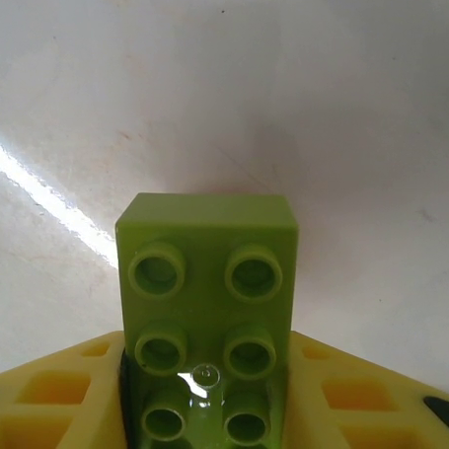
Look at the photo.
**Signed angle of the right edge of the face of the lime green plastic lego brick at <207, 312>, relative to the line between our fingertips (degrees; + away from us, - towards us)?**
-3

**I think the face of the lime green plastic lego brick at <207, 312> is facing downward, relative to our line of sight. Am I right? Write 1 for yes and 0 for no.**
1

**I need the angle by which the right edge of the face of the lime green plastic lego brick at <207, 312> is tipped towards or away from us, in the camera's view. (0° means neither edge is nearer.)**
towards us by 3°

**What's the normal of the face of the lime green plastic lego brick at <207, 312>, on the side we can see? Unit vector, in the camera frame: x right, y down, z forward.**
[-0.01, 0.28, -0.96]

